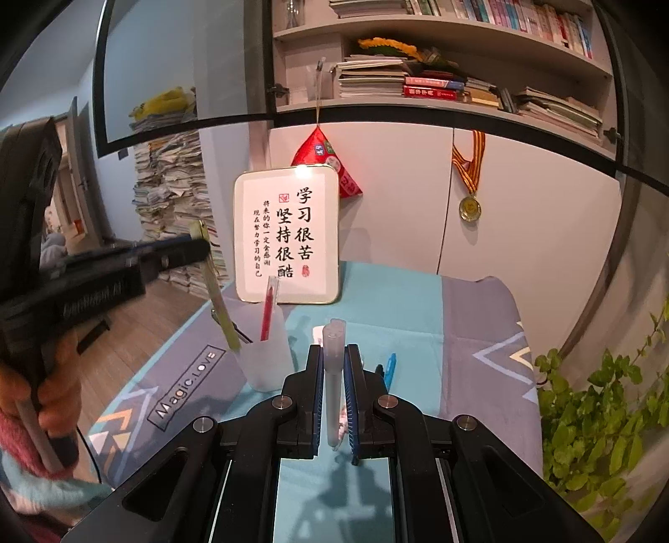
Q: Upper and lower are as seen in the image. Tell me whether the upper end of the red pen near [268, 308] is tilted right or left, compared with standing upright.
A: Right
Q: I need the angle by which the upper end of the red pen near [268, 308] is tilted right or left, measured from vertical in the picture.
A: 9 deg right
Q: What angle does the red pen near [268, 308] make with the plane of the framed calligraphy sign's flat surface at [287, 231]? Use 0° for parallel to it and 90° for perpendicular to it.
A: 7 deg
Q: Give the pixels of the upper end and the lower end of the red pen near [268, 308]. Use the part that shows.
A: [274, 276] and [263, 341]
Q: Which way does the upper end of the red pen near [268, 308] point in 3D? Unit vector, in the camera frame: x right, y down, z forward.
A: x=0.19, y=-0.98, z=0.00
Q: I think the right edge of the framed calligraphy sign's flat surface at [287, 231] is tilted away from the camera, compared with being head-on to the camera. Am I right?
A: No
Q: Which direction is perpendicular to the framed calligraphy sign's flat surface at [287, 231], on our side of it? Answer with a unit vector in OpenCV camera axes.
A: x=-0.07, y=0.11, z=-0.99
